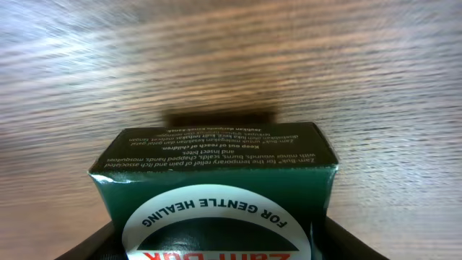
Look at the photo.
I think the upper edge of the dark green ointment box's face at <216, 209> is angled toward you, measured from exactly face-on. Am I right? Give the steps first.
Normal (right, down, forward): x=-0.02, y=0.41, z=-0.91
Result: yes

